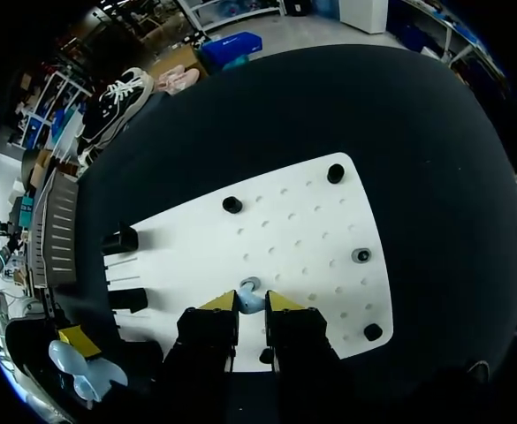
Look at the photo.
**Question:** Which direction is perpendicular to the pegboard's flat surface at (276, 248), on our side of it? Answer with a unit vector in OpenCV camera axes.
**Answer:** (-0.24, -0.20, -0.95)

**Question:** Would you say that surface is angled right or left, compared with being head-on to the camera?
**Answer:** left

